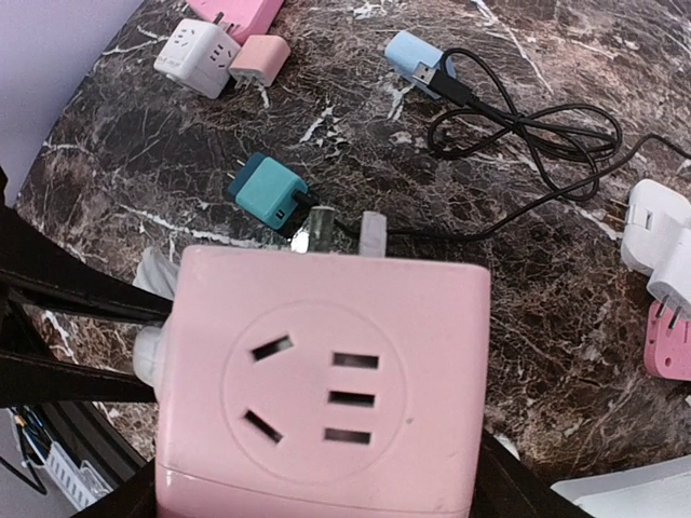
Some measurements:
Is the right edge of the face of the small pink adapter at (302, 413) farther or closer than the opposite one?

closer

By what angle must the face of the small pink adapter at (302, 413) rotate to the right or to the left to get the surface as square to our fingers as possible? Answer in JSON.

{"turn": "right", "degrees": 9}

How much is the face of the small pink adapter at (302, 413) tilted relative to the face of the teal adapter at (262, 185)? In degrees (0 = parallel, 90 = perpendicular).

5 degrees

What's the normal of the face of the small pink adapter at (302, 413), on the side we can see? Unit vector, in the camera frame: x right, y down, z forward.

x=-0.11, y=-0.25, z=-0.96

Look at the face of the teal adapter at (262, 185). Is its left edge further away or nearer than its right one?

further away

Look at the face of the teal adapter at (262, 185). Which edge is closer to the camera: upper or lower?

the lower edge

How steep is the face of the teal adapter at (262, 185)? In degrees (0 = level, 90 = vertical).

4 degrees

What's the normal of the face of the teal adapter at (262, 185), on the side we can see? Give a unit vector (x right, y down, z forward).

x=-0.17, y=-0.21, z=-0.96

